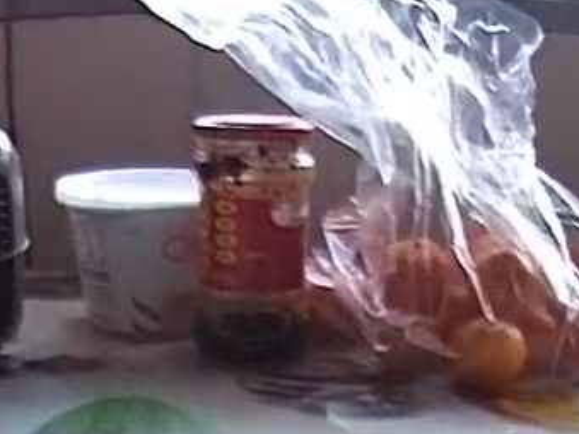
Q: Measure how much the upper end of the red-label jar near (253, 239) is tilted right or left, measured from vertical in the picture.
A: right by 1 degree
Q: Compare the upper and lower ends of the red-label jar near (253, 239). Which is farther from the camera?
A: lower
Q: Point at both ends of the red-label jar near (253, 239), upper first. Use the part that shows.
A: (255, 114) and (251, 365)
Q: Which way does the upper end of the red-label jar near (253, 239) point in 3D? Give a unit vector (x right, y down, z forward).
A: (0.03, -0.98, -0.20)
